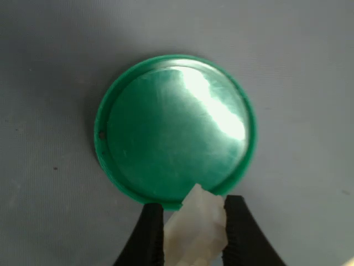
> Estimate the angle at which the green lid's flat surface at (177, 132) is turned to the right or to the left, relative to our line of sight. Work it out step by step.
Normal (right, down, forward): x=0.08, y=0.25, z=-0.97
Result: 5° right
